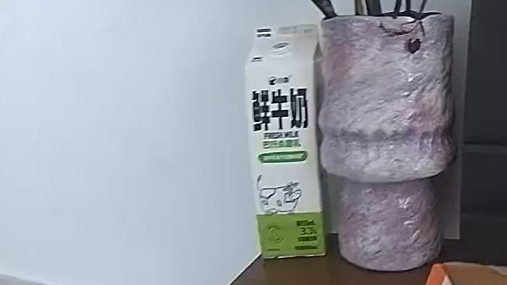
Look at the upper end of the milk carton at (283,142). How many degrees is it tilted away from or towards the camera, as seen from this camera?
11° towards the camera.

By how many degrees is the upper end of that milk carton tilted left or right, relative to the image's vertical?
4° left.

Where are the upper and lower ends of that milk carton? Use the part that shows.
(279,26) and (295,258)

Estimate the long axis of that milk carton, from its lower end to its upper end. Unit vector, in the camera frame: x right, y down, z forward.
[-0.10, -0.98, -0.18]

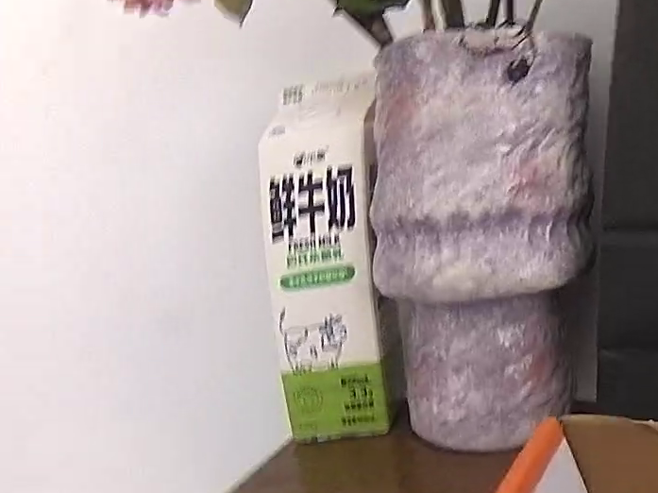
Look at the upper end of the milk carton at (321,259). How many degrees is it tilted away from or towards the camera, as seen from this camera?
5° towards the camera.

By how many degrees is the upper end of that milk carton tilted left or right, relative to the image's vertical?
5° left.

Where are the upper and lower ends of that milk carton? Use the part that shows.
(314,76) and (346,441)

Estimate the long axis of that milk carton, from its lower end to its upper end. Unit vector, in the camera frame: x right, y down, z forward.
[-0.14, -0.99, -0.07]

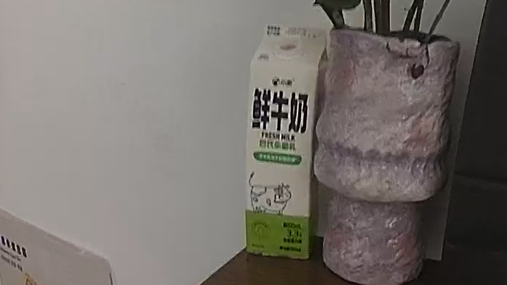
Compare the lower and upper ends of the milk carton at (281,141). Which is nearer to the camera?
The upper end.

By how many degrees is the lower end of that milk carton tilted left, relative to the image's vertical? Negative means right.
4

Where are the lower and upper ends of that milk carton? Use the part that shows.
(278,257) and (293,26)

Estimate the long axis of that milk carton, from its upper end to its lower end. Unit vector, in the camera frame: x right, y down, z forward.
[-0.04, 0.97, 0.23]

